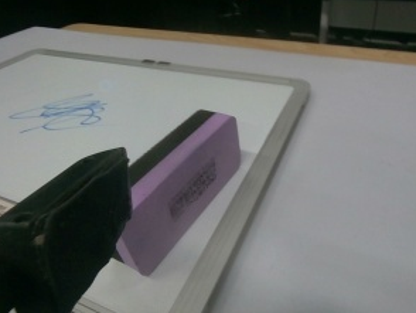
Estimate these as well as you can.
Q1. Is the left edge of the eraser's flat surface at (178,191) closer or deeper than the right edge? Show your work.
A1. Normal (right, down, forward): [0.81, 0.26, -0.53]
Result: Closer.

